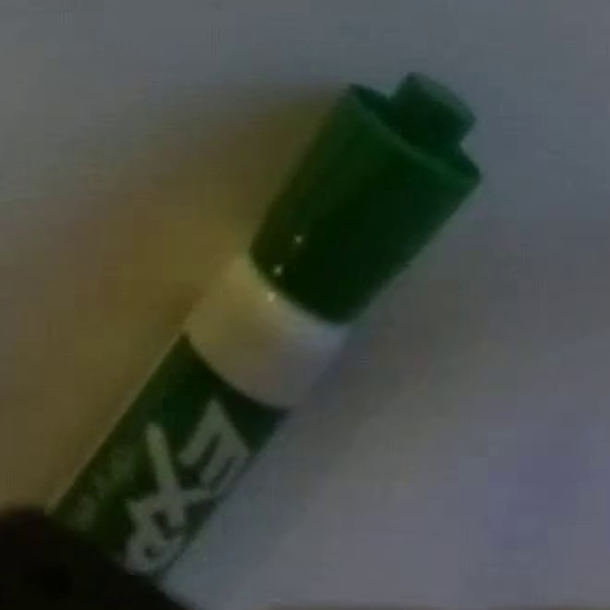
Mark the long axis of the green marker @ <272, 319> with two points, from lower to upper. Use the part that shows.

<95, 549> and <448, 90>

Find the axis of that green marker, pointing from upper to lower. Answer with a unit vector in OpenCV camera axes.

x=-0.57, y=0.74, z=0.36

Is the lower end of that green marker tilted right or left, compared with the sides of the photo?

left

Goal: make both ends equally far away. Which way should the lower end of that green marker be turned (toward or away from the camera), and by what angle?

turn it toward the camera by 23°

